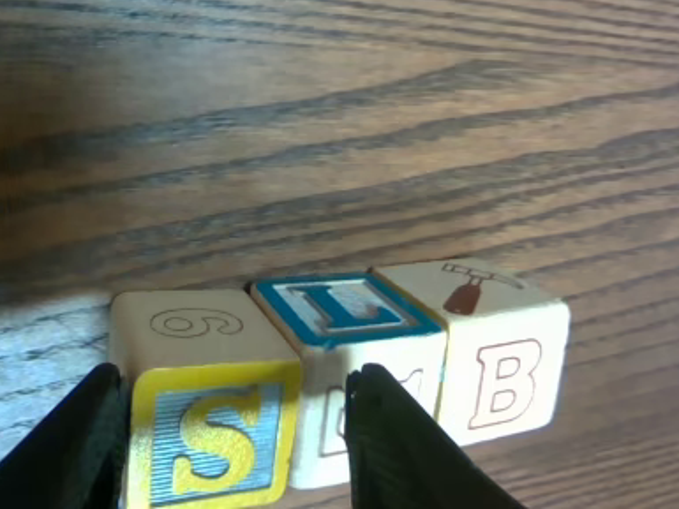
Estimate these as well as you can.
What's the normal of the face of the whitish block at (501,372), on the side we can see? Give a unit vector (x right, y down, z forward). [0.46, 0.31, -0.83]
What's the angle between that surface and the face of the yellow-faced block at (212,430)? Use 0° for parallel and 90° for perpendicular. 2°
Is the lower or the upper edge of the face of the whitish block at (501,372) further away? lower
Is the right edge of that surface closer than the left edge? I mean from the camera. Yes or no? no
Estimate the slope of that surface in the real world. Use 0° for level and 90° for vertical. 2°
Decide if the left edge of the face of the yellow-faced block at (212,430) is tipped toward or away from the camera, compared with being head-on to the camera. toward
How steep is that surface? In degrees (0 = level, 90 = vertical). 3°
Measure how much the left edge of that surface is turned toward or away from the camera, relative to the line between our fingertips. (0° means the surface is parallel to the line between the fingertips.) 17° toward
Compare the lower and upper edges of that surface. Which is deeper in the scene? lower
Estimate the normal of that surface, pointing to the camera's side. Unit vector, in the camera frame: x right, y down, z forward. [0.46, 0.28, -0.84]
